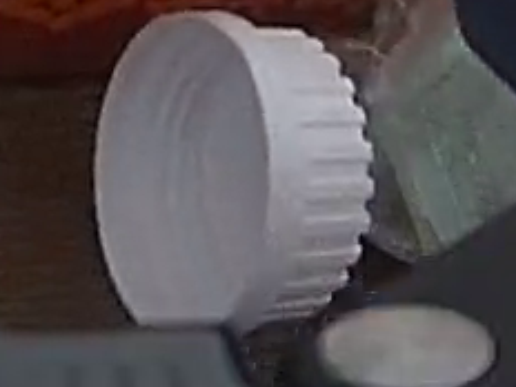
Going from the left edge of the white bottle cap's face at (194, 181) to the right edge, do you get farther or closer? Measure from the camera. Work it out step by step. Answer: Normal (right, down, forward): x=-0.83, y=0.03, z=-0.55
Result: Closer
